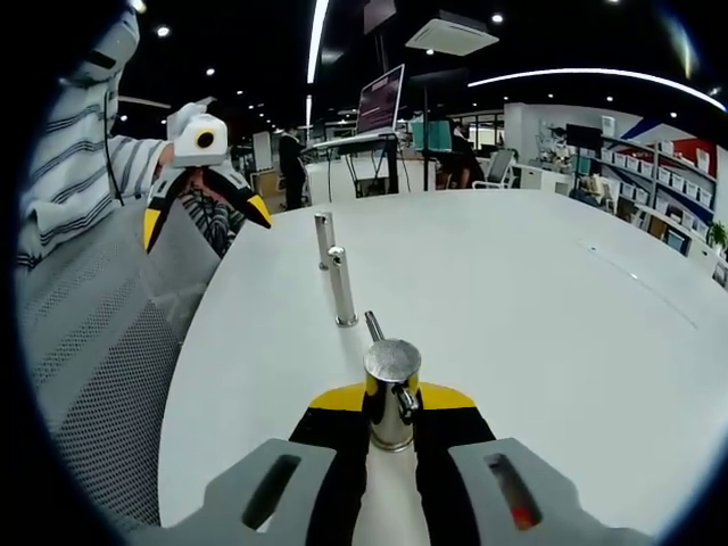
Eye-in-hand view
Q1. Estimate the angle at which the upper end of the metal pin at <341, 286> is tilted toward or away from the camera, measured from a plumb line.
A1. Toward the camera by 3°.

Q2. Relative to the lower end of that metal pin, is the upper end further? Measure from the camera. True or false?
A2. False.

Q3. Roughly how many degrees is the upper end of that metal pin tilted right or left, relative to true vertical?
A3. Right by 1°.

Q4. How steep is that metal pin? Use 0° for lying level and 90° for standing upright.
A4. 87°.

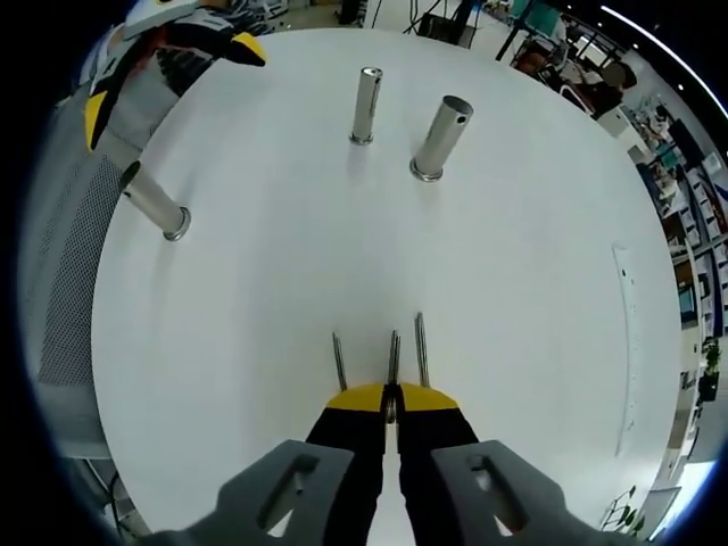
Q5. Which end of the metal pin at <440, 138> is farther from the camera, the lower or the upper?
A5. The lower end.

